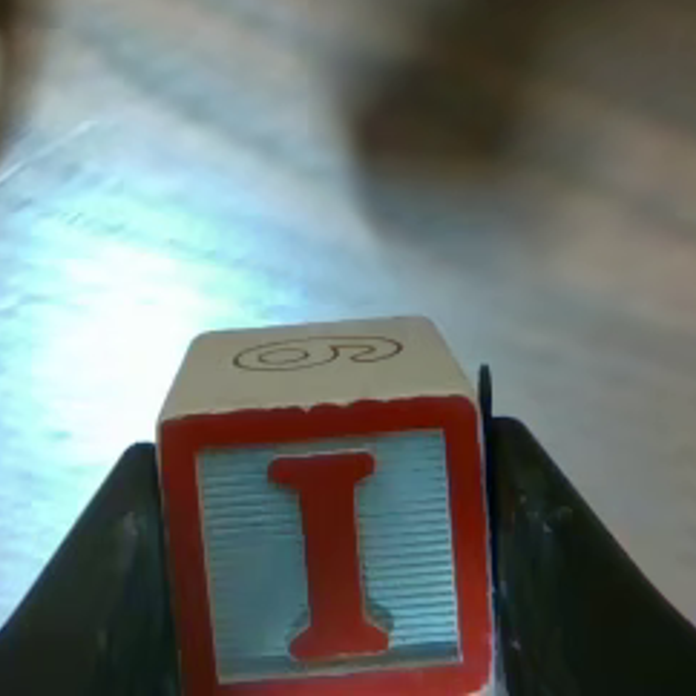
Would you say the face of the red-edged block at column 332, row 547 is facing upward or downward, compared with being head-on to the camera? down
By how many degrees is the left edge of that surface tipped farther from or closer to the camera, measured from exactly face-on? 5° closer
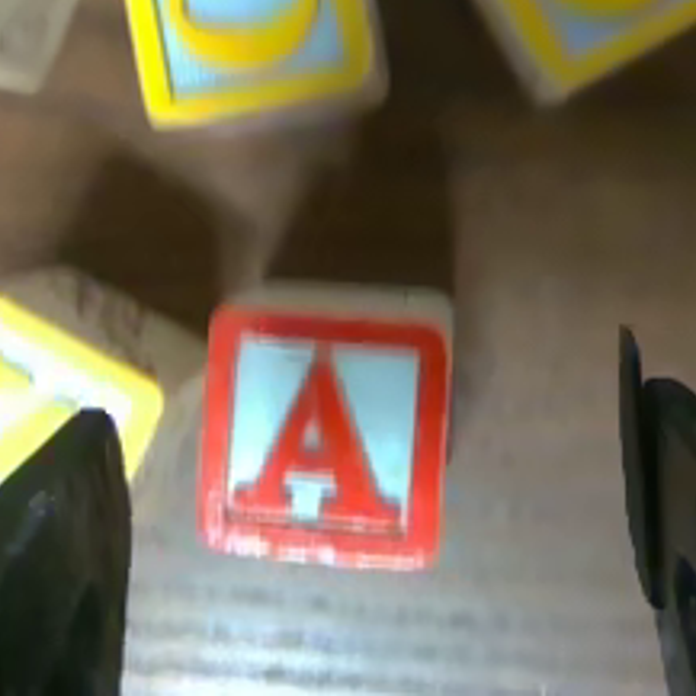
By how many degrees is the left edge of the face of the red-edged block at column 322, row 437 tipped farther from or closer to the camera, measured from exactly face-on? 7° farther
